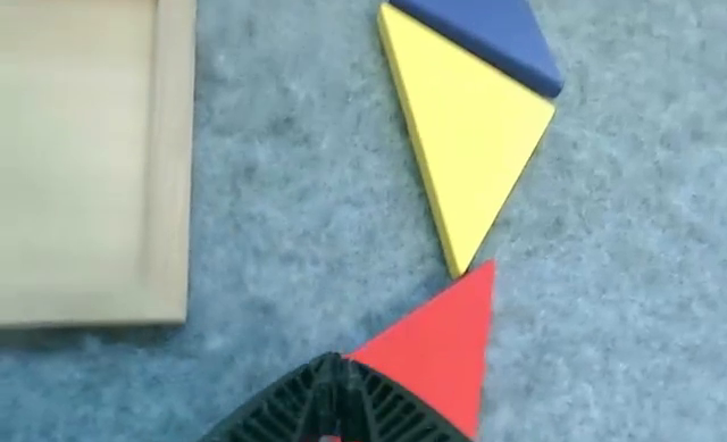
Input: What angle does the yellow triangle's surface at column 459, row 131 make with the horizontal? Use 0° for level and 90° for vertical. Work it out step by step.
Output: Normal (right, down, forward): (0.19, -0.36, -0.91)
Up: (0.14, -0.34, -0.93)
Result: 3 degrees.
